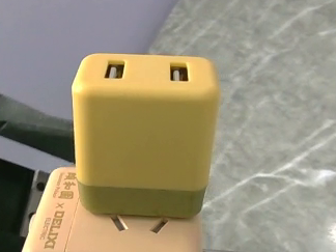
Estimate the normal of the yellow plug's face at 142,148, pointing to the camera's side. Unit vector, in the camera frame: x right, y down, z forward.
x=0.00, y=0.50, z=-0.87
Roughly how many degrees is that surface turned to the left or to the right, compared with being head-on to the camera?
Left by 3 deg
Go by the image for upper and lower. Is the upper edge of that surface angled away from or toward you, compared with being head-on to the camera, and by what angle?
Toward by 33 deg
